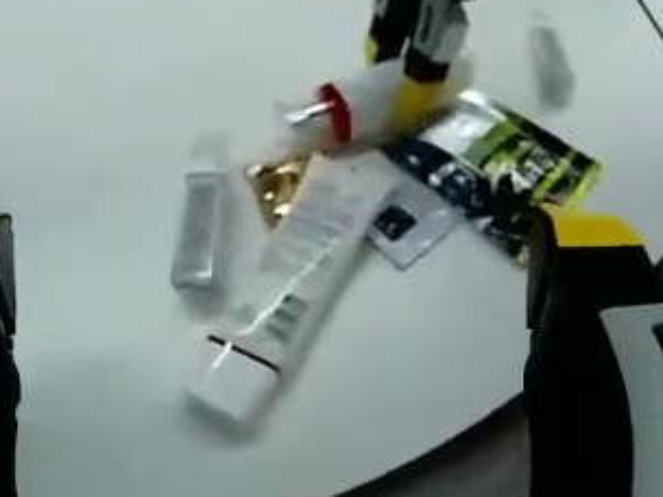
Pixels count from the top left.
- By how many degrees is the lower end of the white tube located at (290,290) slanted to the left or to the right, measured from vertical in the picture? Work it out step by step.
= Ends: lower (213,413); upper (357,159)
Result: To the left by 30°.
